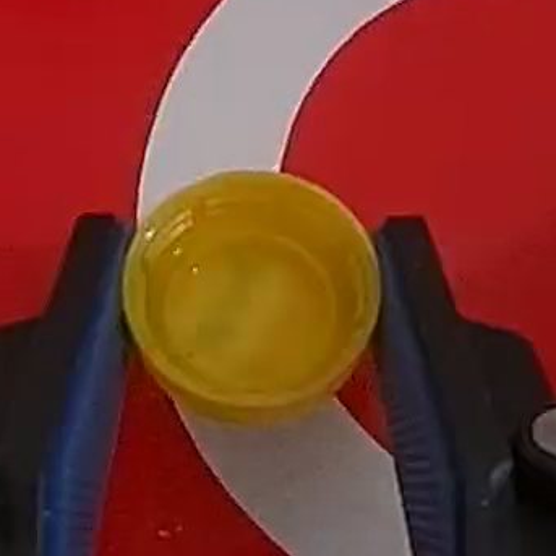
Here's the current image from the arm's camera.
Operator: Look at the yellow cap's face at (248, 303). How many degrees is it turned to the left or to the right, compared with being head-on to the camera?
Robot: to the right by 7 deg
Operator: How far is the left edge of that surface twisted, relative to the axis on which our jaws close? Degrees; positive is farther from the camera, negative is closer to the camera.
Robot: -6
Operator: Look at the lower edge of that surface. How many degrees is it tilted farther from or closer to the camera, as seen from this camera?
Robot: closer to the camera by 7 deg
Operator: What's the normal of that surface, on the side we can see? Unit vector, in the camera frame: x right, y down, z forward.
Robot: [0.15, -0.15, -0.98]
